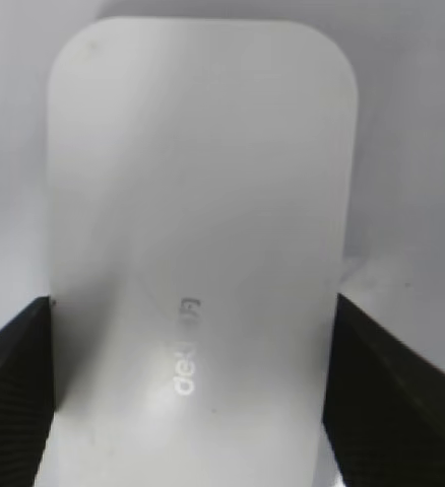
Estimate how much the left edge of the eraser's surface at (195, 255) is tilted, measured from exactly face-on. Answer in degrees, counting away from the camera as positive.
4

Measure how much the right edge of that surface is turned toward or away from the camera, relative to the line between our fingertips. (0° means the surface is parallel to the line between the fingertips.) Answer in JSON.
{"direction": "toward", "degrees": 6}

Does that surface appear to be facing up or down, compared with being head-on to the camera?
Down

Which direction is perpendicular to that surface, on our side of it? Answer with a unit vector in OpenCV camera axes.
(-0.01, 0.24, -0.97)

